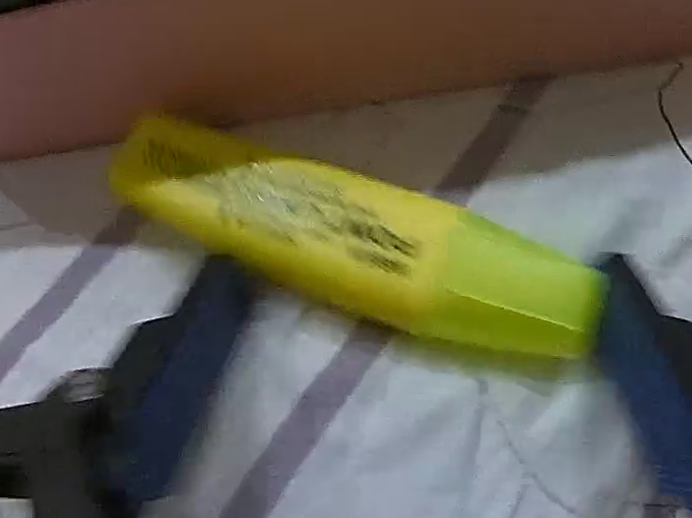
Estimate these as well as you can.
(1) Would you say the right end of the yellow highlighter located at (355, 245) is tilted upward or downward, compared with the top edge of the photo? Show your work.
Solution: Ends: right (597, 326); left (118, 146)
Result: down
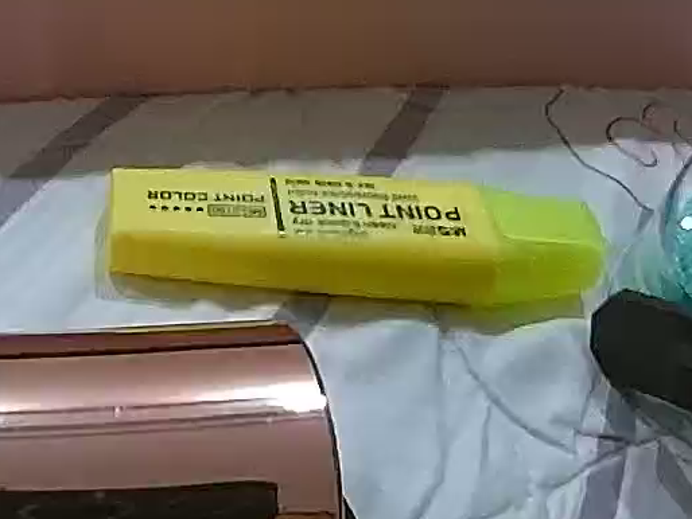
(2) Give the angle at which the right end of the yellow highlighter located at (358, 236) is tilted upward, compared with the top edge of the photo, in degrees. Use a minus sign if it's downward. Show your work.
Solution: Ends: right (604, 262); left (109, 214)
Result: -5
